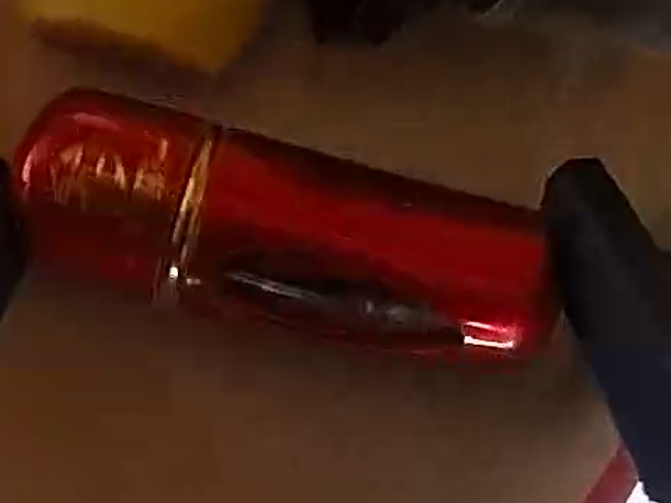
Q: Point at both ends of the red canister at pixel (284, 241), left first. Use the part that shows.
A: (15, 153) and (558, 308)
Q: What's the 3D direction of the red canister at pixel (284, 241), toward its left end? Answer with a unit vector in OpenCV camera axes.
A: x=-0.96, y=-0.27, z=-0.08
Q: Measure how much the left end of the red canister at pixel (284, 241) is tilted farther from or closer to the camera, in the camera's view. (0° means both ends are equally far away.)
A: 1° closer
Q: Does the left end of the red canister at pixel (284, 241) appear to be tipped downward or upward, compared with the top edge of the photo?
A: up
